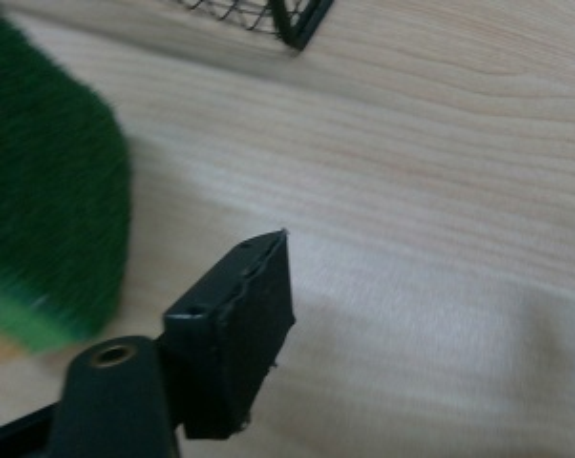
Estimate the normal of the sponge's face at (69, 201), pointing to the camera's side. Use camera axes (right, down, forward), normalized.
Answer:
(0.98, -0.13, -0.15)
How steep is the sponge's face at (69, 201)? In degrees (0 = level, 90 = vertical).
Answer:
86°.
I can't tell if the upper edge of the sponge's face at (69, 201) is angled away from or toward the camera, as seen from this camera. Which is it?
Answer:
Away.
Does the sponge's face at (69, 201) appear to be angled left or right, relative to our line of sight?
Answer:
Right.
